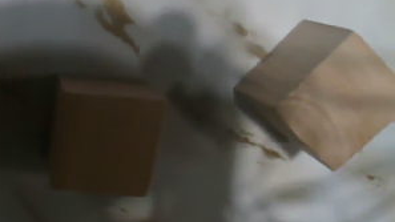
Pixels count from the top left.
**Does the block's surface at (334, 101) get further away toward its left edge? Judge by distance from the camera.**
no

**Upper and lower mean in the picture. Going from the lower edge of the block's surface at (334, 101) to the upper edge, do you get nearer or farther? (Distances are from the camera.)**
nearer

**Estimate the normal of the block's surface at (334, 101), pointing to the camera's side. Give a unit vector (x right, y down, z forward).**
(0.26, 0.23, -0.94)

